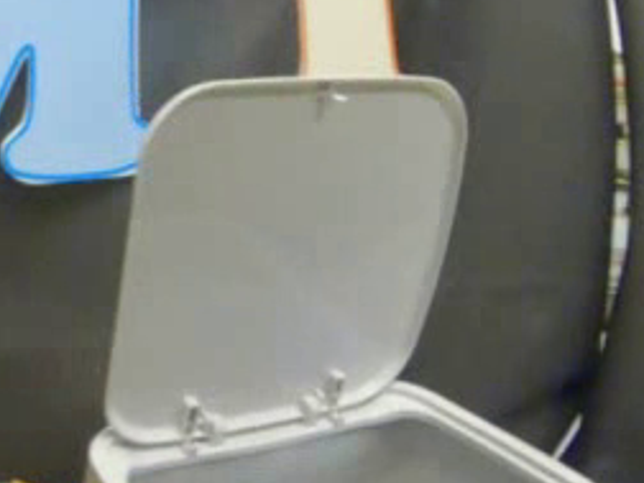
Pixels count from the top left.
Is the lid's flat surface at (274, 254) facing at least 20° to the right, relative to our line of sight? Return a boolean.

True

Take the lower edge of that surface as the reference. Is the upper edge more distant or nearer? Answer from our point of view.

Nearer.

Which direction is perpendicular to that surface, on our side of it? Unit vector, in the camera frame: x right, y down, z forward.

[0.58, 0.35, -0.74]

